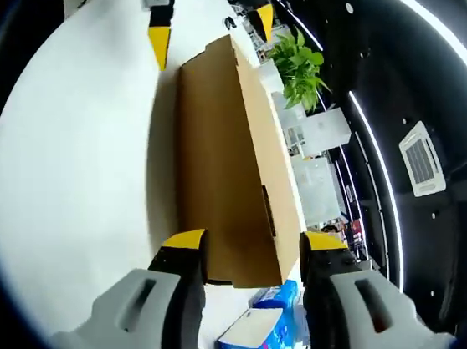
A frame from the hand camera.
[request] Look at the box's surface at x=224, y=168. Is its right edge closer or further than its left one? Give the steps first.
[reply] Normal (right, down, forward): [-0.50, -0.23, -0.83]
Result: Closer.
